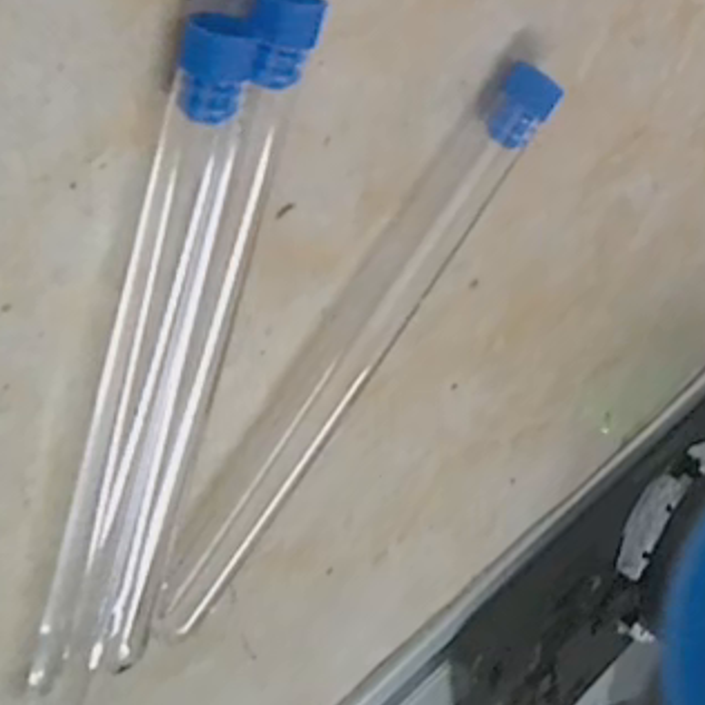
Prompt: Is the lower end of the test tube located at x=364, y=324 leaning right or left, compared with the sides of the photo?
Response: Left.

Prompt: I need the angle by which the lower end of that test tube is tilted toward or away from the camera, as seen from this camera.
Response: Toward the camera by 2°.

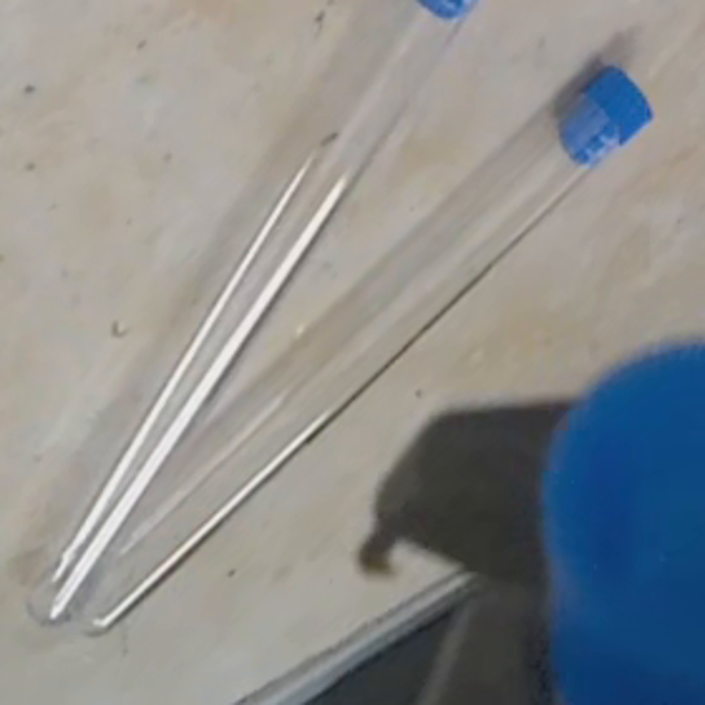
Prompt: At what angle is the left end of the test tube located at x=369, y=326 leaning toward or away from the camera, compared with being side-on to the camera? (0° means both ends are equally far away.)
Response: Toward the camera by 5°.

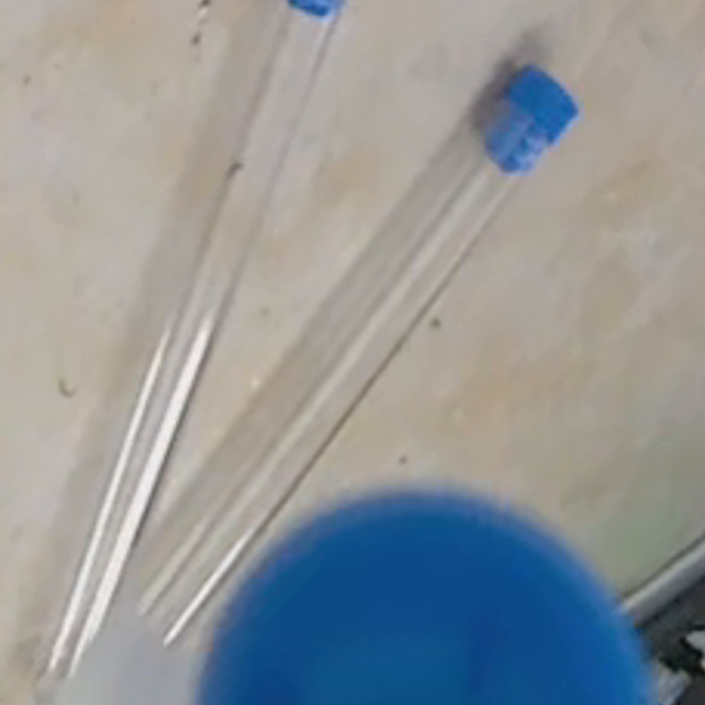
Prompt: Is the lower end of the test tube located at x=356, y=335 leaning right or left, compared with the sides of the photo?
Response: Left.

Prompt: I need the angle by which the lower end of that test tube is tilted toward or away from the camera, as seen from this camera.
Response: Toward the camera by 8°.

